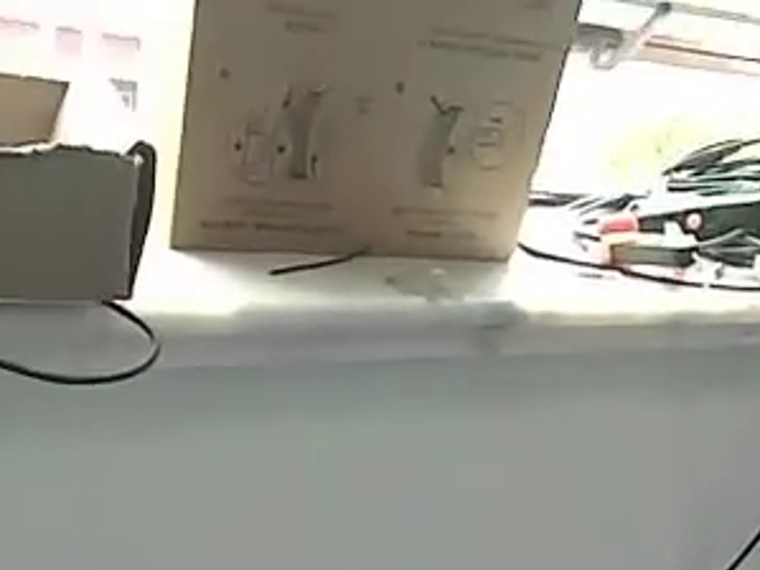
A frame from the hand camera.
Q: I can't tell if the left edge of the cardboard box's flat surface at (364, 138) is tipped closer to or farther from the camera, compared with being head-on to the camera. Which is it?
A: Closer
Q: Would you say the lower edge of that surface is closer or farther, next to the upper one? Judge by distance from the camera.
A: Farther
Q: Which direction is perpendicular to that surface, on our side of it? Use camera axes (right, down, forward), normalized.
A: (0.45, 0.38, -0.81)
